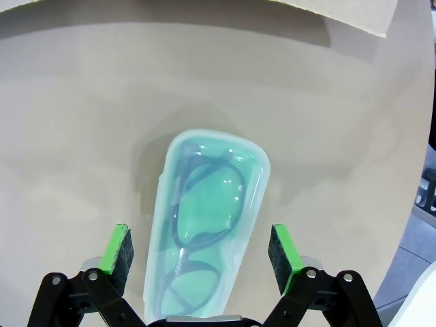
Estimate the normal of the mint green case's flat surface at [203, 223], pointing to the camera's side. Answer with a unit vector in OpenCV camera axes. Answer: x=0.12, y=0.24, z=-0.96
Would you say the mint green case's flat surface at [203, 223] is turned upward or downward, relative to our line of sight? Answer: down
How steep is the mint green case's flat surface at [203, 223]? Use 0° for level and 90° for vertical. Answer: 2°
